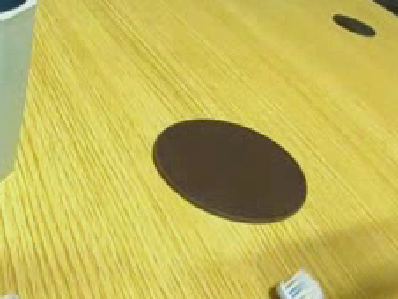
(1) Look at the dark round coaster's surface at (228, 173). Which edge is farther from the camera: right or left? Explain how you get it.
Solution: Normal (right, down, forward): (0.29, -0.76, -0.58)
Result: Right.
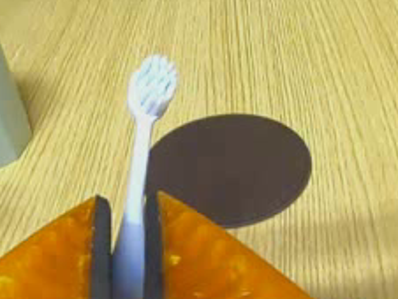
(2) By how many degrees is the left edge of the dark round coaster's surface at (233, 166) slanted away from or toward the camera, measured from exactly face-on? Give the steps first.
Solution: Normal (right, down, forward): (-0.13, -0.65, -0.75)
Result: Away by 7°.
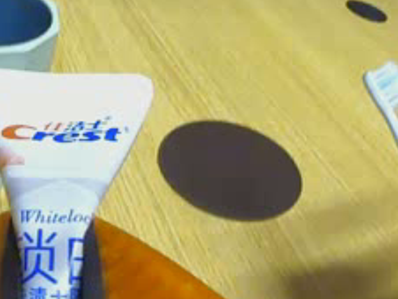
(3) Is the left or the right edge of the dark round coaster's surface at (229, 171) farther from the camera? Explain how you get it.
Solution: Normal (right, down, forward): (0.31, -0.67, -0.67)
Result: Right.
